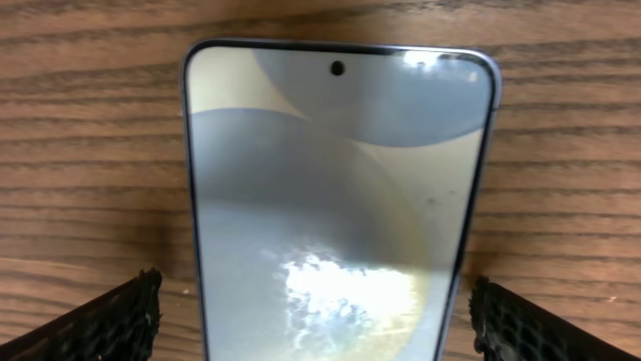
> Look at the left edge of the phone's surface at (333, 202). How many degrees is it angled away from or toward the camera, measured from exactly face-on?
2 deg away from the camera
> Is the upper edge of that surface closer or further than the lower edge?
closer
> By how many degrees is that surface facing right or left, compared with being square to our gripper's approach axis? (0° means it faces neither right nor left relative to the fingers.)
3 deg left
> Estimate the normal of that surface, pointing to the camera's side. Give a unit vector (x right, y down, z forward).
x=-0.06, y=0.31, z=-0.95
